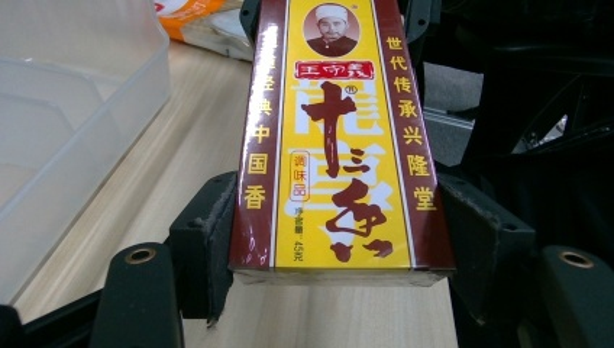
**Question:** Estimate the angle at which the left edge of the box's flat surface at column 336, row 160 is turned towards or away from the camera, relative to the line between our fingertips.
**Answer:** 0°

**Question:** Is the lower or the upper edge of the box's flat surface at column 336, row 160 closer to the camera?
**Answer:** the lower edge

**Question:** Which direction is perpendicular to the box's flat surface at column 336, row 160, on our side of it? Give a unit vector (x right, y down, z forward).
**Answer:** (0.00, -0.49, -0.87)

